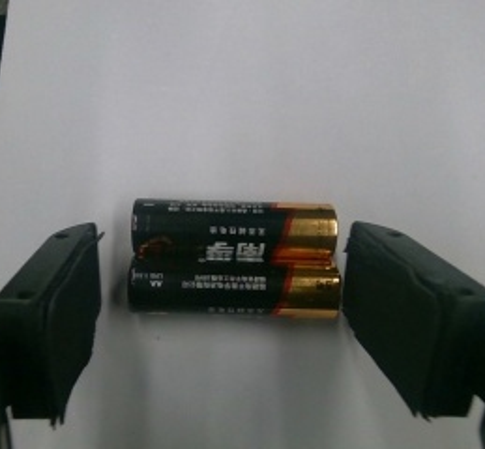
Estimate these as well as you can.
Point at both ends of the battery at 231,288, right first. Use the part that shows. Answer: 340,293 and 127,283
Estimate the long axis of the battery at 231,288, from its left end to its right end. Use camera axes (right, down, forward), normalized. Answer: [0.99, 0.05, 0.13]
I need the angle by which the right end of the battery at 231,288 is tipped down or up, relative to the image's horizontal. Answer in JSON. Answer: {"direction": "down", "degrees": 3}
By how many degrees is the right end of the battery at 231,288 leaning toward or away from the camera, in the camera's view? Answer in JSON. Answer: {"direction": "away", "degrees": 6}
